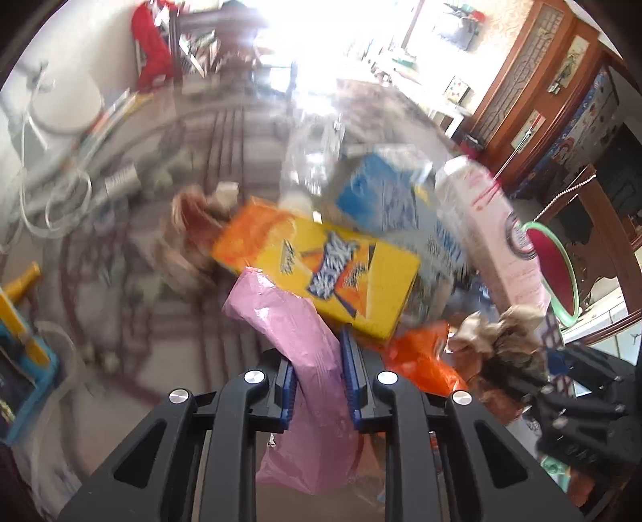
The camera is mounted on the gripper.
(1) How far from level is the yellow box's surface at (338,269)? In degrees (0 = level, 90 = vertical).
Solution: 18°
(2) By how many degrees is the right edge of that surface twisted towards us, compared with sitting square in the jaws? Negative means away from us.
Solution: 7
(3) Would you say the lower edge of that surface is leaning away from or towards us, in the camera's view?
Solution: towards us
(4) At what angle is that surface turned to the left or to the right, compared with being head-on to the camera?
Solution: to the left by 3°
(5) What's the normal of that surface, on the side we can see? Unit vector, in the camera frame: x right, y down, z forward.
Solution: [-0.11, -0.43, -0.90]
